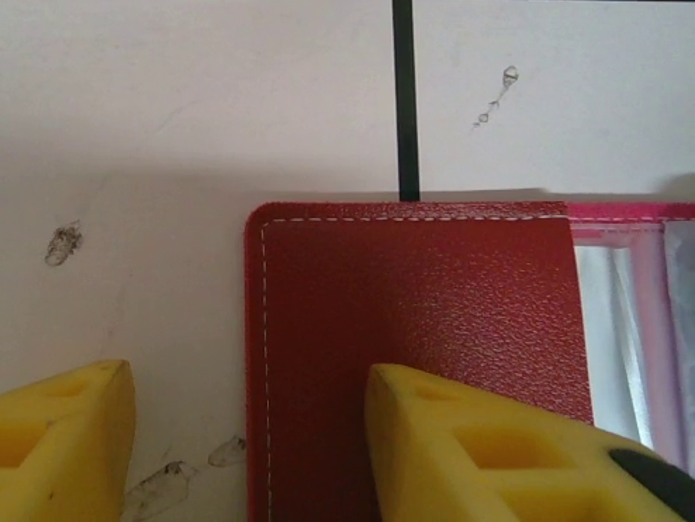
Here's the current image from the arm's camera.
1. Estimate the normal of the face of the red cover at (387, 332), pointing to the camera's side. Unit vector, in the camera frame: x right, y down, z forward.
[0.20, 0.00, -0.98]
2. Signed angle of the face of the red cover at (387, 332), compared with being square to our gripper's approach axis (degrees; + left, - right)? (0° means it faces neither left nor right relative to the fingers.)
-2
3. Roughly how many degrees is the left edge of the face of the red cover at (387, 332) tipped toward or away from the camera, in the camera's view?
15 degrees toward.
